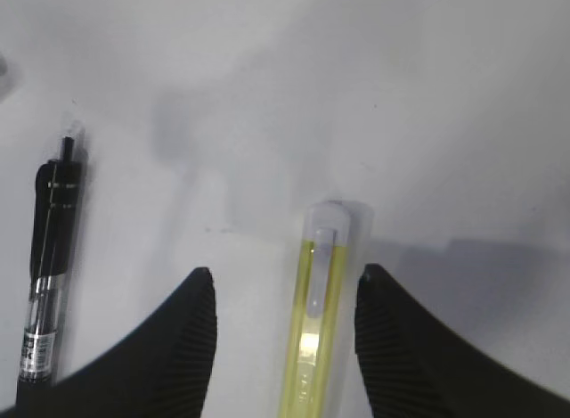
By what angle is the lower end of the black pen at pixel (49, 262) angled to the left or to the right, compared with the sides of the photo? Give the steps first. Ends: lower (33, 401); upper (64, 136)
Result: 7° to the left
